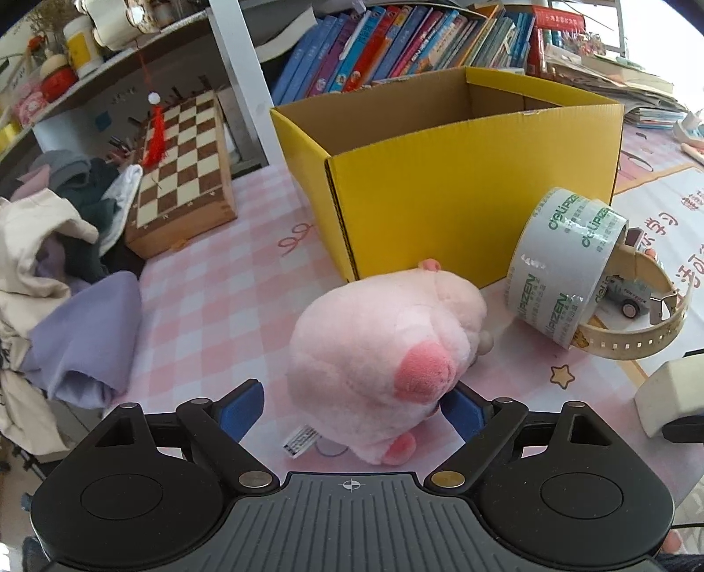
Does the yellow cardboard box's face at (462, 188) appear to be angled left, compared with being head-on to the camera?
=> no
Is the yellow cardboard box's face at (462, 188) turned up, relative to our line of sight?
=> no
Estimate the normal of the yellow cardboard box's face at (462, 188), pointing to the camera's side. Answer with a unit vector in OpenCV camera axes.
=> x=0.33, y=0.60, z=-0.73
